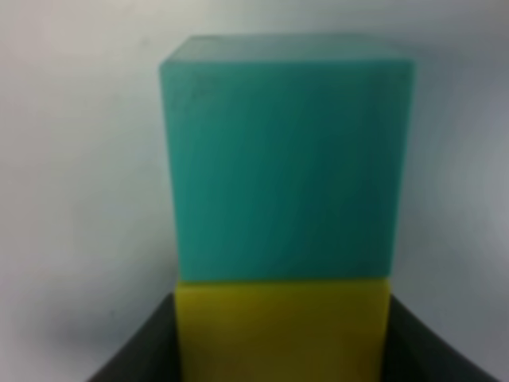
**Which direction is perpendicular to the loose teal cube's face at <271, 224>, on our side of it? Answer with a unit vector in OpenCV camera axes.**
[0.06, 0.41, -0.91]

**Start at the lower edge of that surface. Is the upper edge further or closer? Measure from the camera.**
Closer

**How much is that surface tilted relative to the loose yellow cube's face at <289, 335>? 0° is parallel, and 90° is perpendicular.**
2 degrees

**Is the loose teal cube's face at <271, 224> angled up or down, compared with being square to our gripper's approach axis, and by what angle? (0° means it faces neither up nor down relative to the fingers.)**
2 degrees down

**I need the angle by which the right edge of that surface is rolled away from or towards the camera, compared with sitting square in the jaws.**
3 degrees away

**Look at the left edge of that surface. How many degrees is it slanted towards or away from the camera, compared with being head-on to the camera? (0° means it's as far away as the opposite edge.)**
6 degrees towards

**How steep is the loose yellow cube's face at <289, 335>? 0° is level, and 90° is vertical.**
3 degrees

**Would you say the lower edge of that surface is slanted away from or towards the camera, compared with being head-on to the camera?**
Away

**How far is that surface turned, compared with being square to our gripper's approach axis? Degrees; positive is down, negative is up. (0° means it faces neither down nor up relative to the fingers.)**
0

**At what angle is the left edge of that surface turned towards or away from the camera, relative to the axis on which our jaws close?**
3 degrees towards

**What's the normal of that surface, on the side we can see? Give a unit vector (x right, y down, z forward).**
[0.05, 0.38, -0.93]

